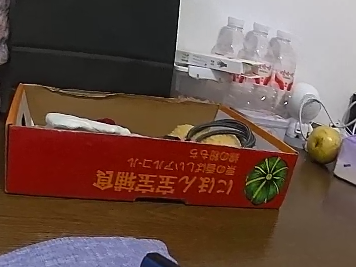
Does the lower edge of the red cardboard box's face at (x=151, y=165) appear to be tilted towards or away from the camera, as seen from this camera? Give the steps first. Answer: Normal (right, down, forward): (0.32, 0.34, -0.88)
Result: Away
